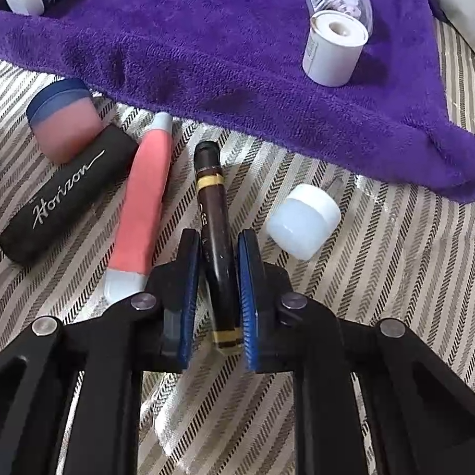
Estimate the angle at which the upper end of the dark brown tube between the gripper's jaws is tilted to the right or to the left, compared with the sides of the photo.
7° left
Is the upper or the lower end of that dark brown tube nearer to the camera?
Lower
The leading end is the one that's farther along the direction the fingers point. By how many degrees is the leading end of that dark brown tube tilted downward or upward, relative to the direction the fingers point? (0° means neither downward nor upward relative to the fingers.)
44° up
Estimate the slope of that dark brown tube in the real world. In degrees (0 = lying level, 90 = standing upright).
2°
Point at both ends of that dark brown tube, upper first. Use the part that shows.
<205, 141> and <231, 353>
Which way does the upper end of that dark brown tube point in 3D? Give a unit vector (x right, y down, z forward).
x=-0.14, y=-0.95, z=0.28
